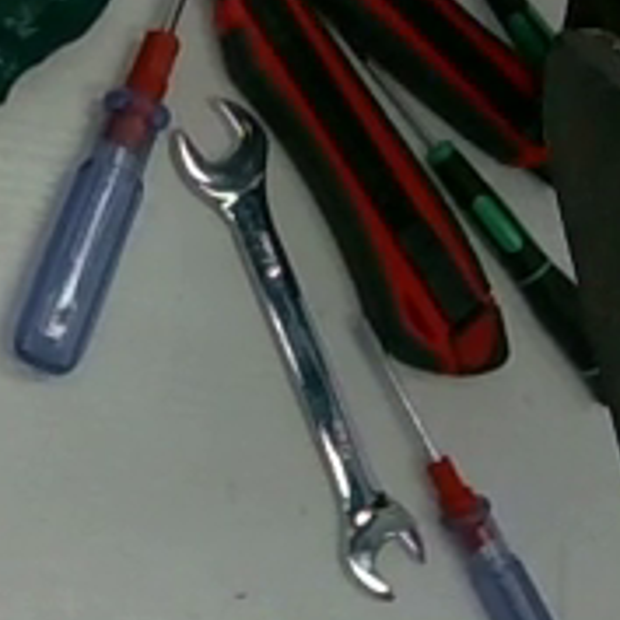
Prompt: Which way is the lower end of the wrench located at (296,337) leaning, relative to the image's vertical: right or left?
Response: right

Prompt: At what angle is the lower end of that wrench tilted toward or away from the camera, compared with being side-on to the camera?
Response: away by 8°

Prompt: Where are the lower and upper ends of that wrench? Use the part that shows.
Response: (399,593) and (203,105)

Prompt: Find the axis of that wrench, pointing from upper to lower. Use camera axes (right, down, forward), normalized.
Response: x=0.37, y=0.92, z=0.12

